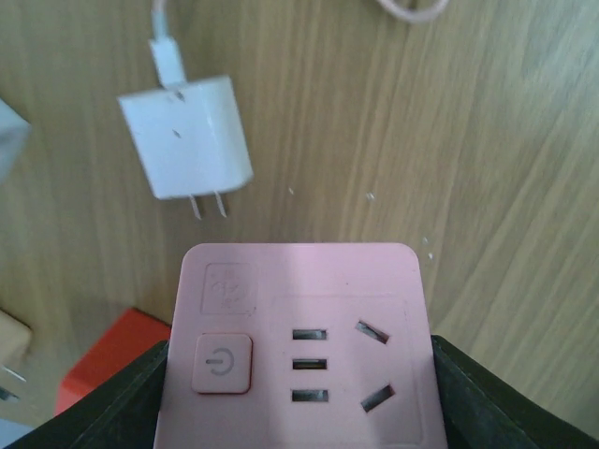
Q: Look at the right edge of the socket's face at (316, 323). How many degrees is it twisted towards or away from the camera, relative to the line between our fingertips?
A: 0°
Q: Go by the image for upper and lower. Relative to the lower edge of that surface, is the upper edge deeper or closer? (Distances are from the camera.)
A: deeper
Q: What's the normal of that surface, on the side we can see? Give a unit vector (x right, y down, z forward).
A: (-0.01, -0.48, -0.88)
